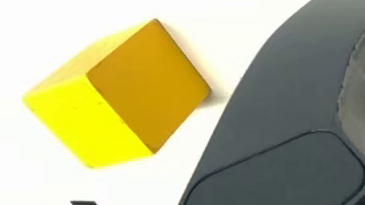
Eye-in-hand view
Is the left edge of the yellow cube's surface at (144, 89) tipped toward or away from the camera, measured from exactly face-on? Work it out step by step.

Normal (right, down, forward): x=0.62, y=-0.19, z=-0.76
Result: toward

